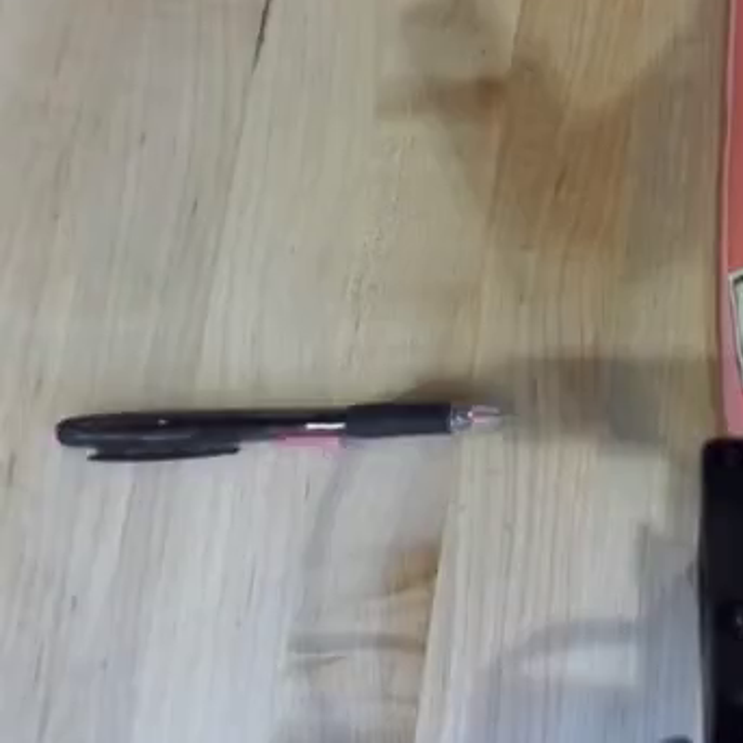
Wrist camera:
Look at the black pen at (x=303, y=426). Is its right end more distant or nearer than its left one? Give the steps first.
Ends: right (x=501, y=414); left (x=57, y=442)
Axis, left to right (right, down, forward): x=0.94, y=-0.06, z=-0.34
Result: nearer
